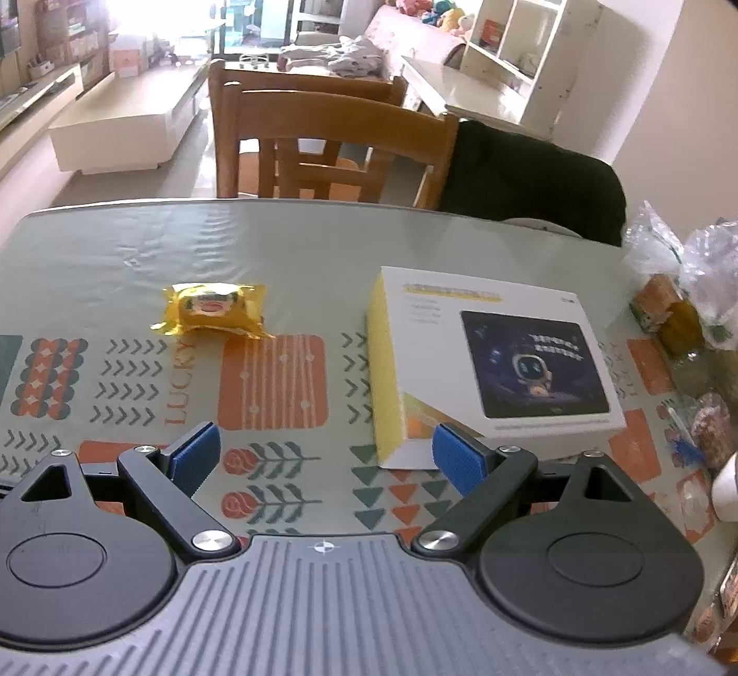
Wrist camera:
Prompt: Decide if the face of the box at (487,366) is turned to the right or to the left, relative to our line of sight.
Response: Right

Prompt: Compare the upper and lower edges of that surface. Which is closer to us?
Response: Lower

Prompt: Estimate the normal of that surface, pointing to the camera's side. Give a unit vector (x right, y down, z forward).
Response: (0.22, -0.57, -0.79)

